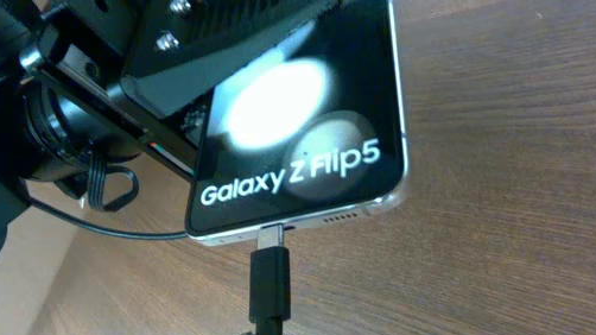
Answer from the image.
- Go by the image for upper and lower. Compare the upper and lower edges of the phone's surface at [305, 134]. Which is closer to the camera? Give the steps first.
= Normal (right, down, forward): (-0.46, -0.47, -0.76)
Result: lower
